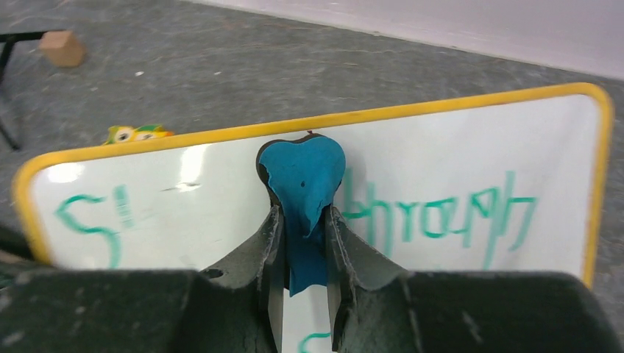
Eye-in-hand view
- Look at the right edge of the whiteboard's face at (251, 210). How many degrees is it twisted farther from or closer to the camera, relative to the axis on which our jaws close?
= 7° farther from the camera
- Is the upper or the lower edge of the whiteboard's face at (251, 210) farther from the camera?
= the lower edge
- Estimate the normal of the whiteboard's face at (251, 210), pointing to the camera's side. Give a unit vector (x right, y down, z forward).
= (0.13, 0.16, -0.98)
